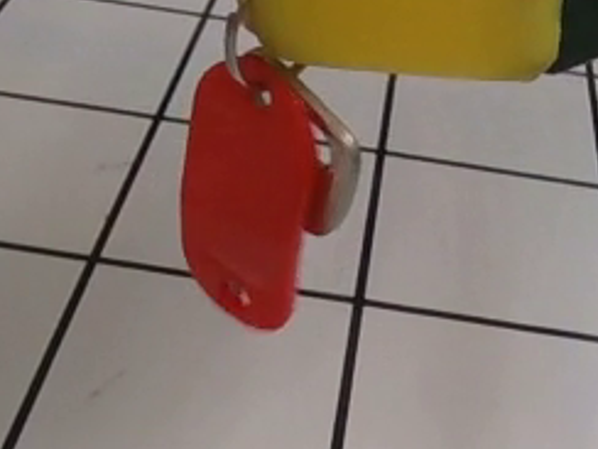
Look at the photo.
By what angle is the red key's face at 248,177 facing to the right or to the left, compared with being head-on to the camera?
45° left

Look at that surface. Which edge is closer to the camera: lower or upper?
upper

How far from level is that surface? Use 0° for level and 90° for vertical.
79°

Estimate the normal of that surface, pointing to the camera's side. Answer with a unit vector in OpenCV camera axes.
x=-0.65, y=0.24, z=-0.72

